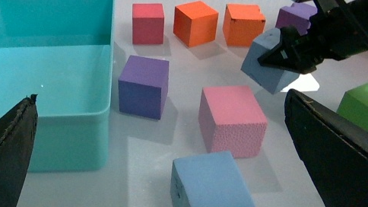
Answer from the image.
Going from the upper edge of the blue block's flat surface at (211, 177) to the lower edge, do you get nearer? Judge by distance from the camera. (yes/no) yes
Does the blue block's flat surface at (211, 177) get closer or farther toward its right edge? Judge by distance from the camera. farther
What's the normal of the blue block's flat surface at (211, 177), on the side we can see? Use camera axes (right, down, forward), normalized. (0.10, -0.72, -0.69)
